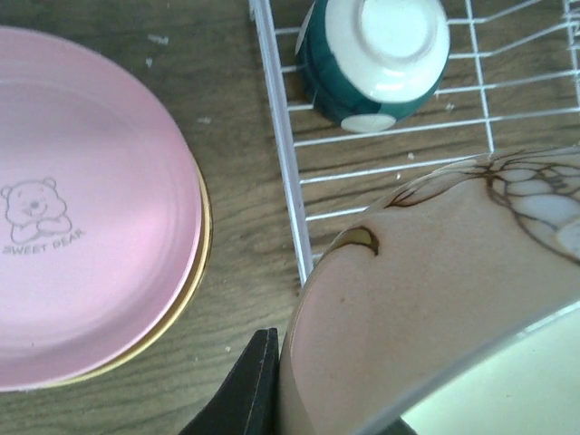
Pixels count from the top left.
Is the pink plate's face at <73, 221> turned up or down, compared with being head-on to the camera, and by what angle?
2 deg down
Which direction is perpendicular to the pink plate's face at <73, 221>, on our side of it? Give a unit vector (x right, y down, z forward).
[0.25, 0.02, -0.97]
